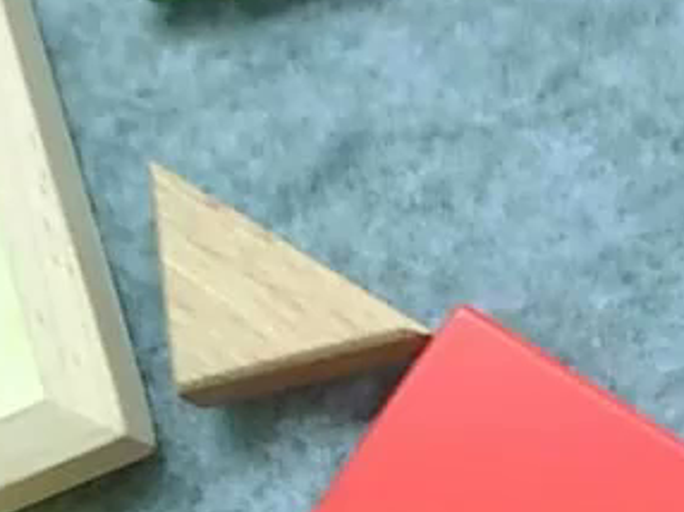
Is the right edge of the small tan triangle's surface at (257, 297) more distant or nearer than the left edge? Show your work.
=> Normal (right, down, forward): (-0.35, -0.41, -0.84)
Result: Nearer
